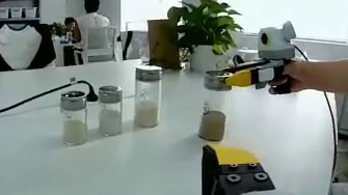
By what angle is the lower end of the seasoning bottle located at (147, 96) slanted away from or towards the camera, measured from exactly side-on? Away from the camera by 17 deg
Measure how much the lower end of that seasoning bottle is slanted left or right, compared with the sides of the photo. Left by 3 deg
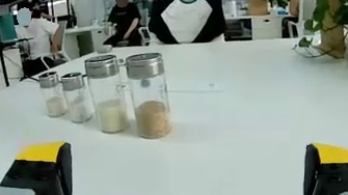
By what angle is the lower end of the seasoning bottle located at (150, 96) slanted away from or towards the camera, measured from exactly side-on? Away from the camera by 24 deg
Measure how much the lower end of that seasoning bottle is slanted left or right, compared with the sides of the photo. Right by 9 deg
